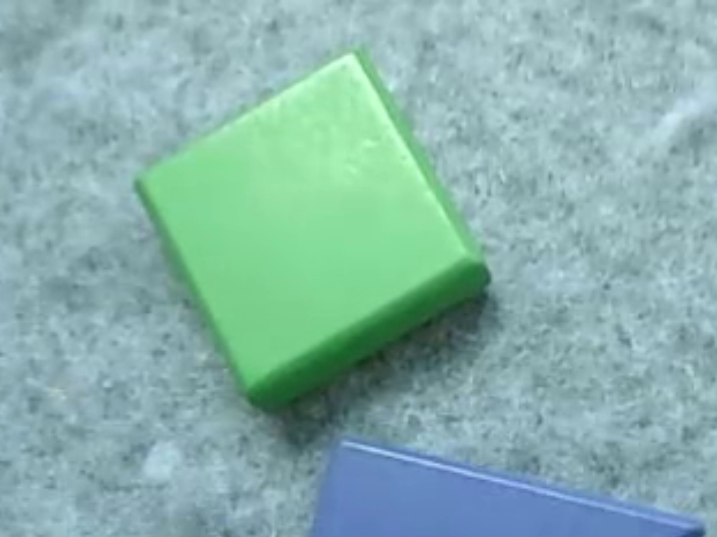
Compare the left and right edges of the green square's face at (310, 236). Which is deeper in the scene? Left.
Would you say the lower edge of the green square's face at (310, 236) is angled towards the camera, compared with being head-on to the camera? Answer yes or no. Yes.
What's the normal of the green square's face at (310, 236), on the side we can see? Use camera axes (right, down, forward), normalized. (-0.27, -0.36, -0.89)
